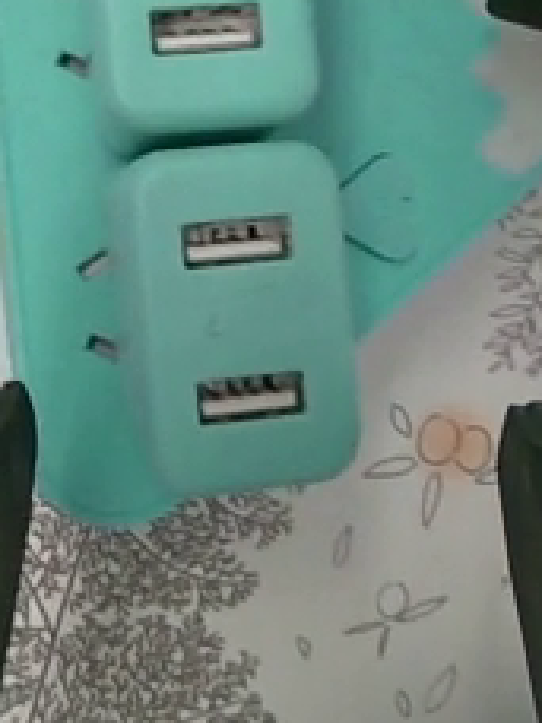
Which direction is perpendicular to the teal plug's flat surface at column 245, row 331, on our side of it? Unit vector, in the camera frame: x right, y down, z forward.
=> x=0.19, y=0.20, z=-0.96
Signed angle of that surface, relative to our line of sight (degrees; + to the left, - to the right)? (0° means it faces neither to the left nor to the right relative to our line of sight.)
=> -10
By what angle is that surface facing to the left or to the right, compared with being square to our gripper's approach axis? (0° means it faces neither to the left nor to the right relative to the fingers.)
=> 15 degrees right.
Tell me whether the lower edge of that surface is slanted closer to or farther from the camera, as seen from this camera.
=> Farther.
